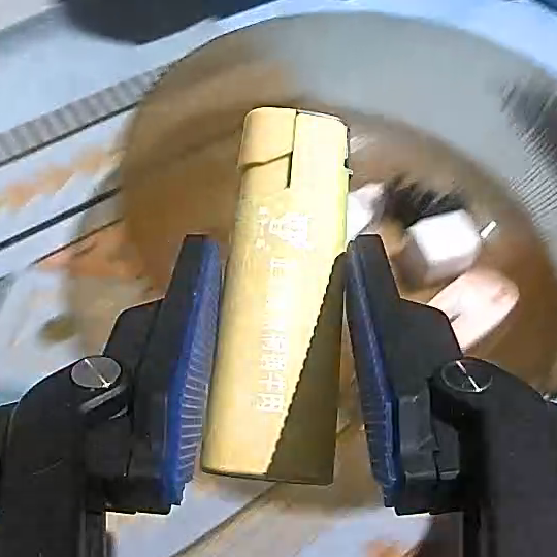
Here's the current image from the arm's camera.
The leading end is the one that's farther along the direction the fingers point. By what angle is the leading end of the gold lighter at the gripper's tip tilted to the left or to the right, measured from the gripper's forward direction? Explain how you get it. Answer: Ends: upper <303, 108>; lower <262, 482>
Axis, lower to upper (right, down, forward): x=0.10, y=-0.91, z=0.40
Fingers: x=-0.01, y=-0.54, z=0.84
Result: 8° to the right
